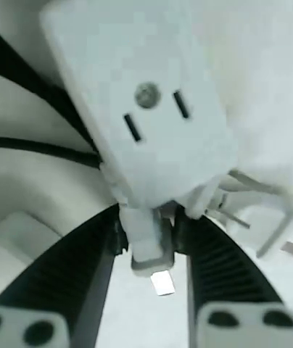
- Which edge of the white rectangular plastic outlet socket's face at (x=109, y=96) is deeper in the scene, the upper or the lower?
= The lower edge
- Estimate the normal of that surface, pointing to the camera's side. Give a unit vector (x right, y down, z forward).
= [0.10, 0.41, -0.90]
